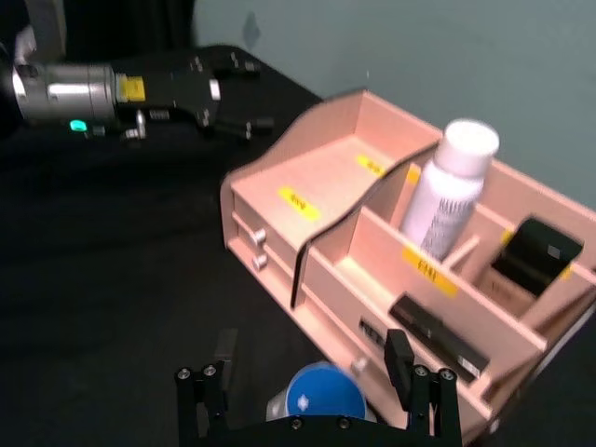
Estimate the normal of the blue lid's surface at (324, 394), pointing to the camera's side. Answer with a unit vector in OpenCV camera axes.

[0.08, -0.72, -0.69]

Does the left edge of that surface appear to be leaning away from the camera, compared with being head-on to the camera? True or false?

False

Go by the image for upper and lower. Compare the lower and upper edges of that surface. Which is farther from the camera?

Upper

